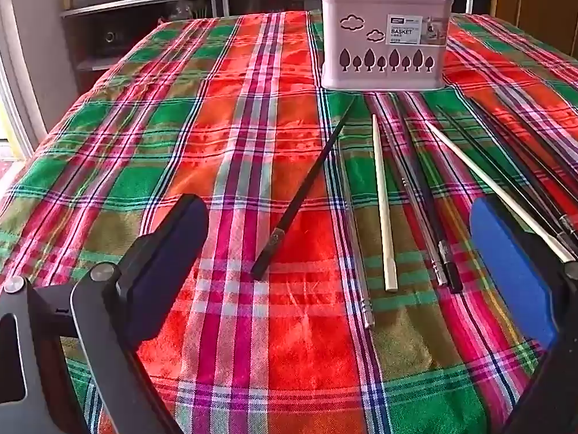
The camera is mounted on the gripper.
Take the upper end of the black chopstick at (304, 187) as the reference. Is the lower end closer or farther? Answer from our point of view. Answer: Closer
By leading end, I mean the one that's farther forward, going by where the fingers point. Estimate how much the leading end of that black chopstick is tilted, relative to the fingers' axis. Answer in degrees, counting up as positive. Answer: 13
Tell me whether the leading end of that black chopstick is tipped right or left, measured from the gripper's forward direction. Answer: Right
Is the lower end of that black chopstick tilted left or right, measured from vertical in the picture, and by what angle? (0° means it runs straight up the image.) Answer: 30 degrees left
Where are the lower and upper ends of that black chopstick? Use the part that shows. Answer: (252, 278) and (356, 96)
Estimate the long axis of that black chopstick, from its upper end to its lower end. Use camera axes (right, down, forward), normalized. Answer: x=-0.40, y=0.69, z=-0.60
